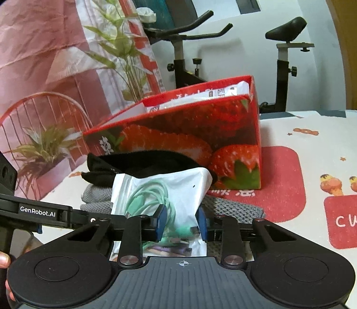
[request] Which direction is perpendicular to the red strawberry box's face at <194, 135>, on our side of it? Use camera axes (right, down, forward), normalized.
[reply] [-0.38, 0.52, -0.77]
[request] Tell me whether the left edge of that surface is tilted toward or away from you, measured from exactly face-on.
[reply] away from me
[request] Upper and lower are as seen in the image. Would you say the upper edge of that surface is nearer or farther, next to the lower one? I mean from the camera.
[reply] nearer
